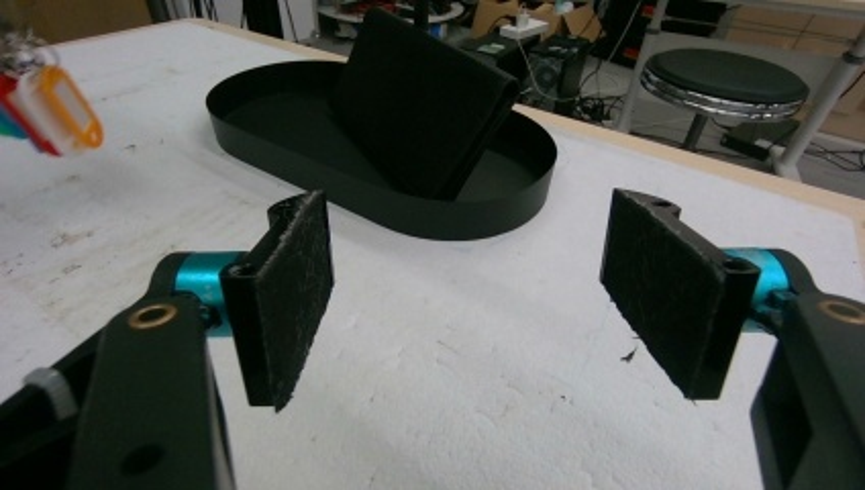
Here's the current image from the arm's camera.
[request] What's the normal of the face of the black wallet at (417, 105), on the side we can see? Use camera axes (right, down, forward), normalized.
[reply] [-0.70, -0.13, -0.71]
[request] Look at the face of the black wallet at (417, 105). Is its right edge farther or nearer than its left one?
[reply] Nearer.
